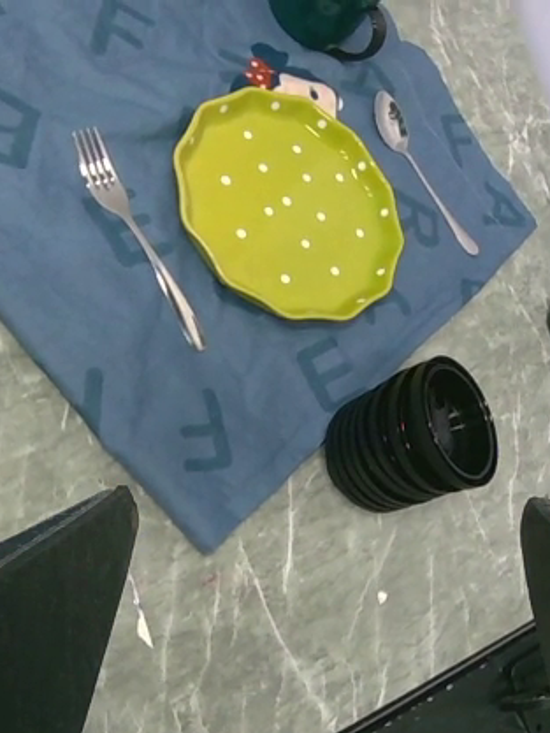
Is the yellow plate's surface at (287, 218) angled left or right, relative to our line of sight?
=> right
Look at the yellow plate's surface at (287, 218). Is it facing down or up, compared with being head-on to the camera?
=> up
